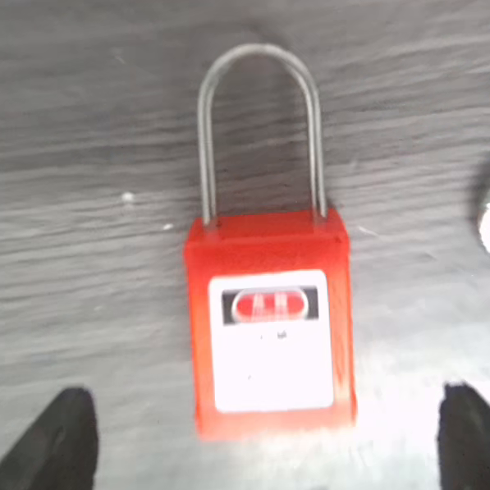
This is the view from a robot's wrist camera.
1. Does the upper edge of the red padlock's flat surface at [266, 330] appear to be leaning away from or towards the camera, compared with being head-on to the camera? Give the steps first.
Normal (right, down, forward): [-0.02, 0.33, -0.95]
Result: towards the camera
